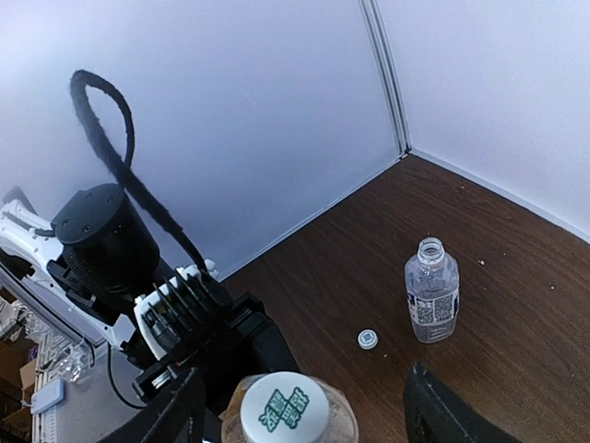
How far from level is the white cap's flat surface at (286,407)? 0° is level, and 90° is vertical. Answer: 19°.
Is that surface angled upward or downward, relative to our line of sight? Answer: Up.
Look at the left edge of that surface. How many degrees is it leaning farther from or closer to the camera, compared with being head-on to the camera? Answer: Farther by 3°.
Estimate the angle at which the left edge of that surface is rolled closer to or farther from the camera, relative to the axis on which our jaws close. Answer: 0°.
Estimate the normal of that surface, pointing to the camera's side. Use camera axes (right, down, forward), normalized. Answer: x=-0.03, y=-0.70, z=-0.72
